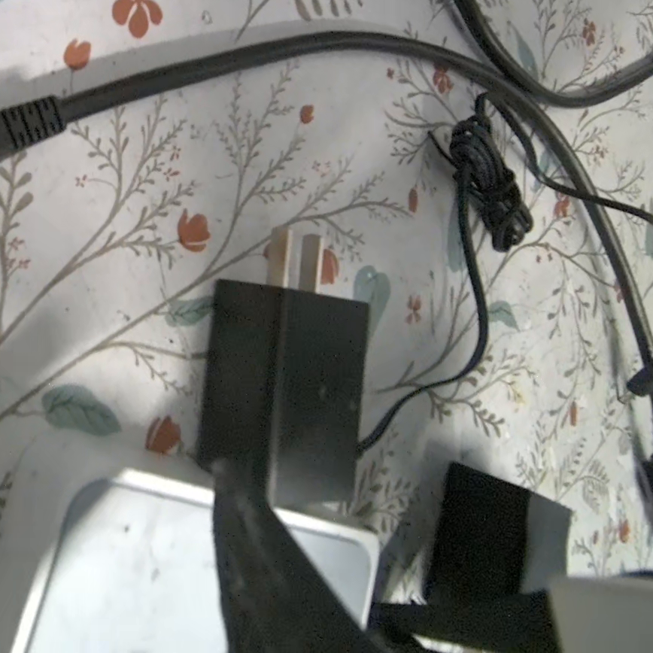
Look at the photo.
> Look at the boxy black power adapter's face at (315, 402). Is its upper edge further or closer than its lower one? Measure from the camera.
closer
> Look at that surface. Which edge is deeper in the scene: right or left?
right
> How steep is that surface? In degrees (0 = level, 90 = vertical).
1°
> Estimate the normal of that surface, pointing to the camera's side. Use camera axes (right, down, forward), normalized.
(0.77, 0.13, -0.63)
